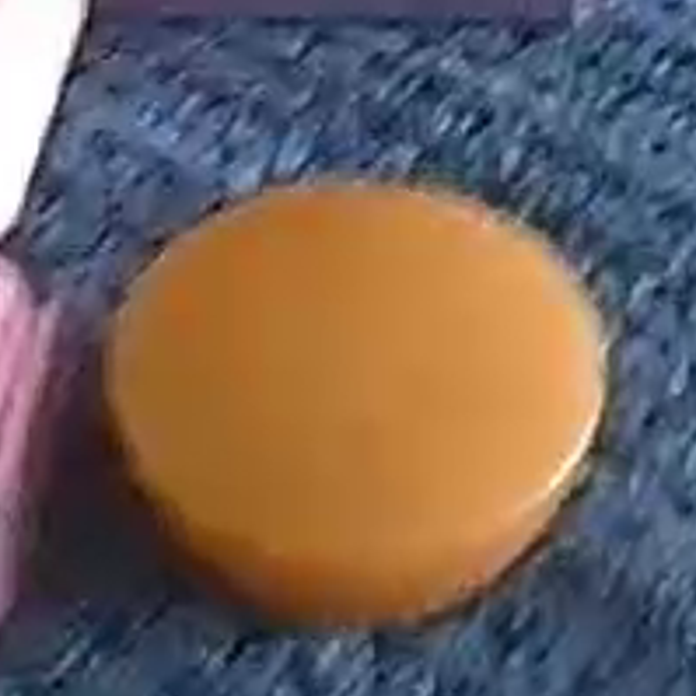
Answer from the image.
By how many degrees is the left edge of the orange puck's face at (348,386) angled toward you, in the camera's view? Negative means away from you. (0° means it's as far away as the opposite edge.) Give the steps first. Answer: Normal (right, down, forward): x=0.00, y=-0.58, z=-0.82
Result: 0
